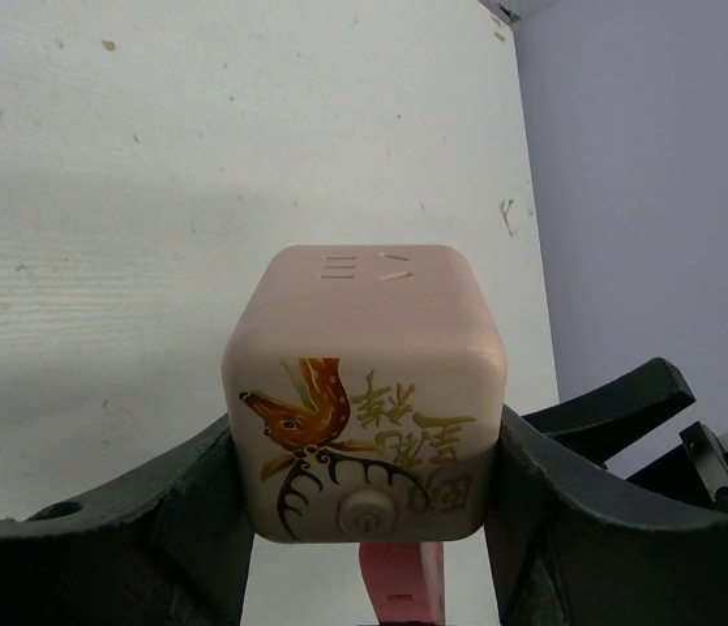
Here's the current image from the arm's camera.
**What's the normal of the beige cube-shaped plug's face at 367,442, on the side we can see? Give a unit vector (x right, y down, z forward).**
[-0.02, 0.41, -0.91]

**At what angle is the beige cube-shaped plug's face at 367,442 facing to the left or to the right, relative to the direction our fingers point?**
2° to the right

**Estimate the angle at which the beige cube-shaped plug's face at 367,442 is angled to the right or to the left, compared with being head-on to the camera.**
1° to the left

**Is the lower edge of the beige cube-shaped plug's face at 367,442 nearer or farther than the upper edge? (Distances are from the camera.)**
Farther

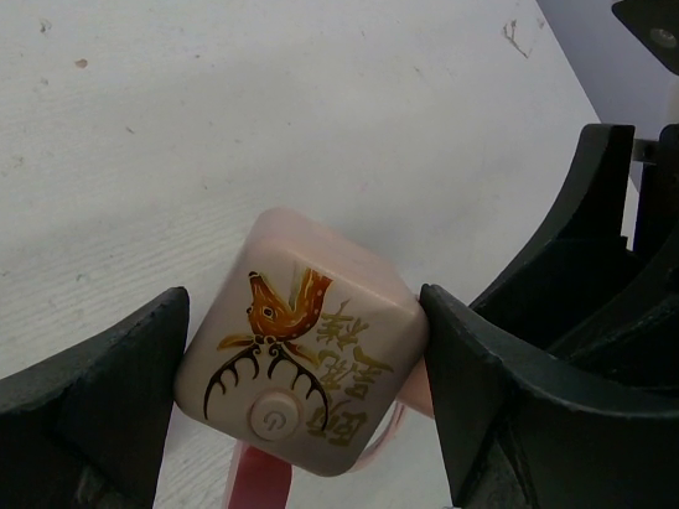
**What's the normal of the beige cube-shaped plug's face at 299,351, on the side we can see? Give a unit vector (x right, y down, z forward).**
[0.12, 0.17, -0.98]

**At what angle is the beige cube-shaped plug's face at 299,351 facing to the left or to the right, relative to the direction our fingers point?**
7° to the right

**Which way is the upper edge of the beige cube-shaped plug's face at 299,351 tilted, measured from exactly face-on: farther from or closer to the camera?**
Closer to the camera

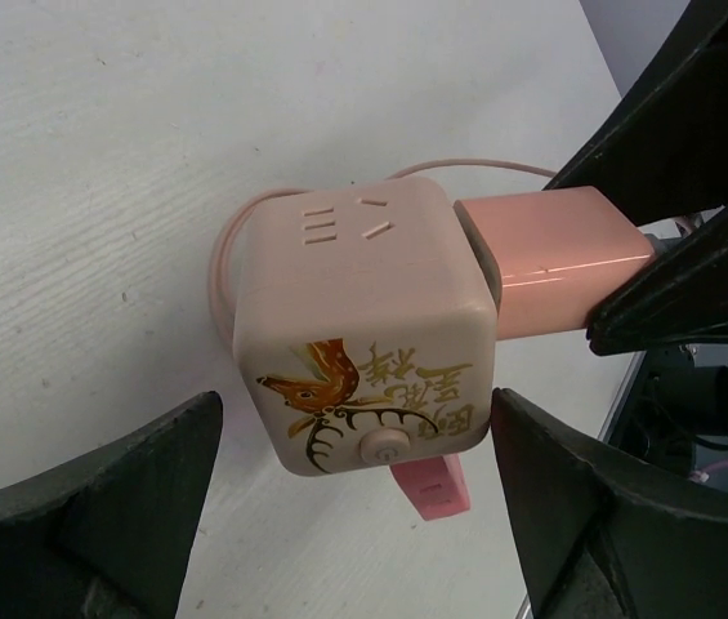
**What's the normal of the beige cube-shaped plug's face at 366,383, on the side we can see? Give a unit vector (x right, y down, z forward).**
[0.10, 0.62, -0.78]

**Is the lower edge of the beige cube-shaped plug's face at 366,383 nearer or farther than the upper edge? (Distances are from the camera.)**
Farther

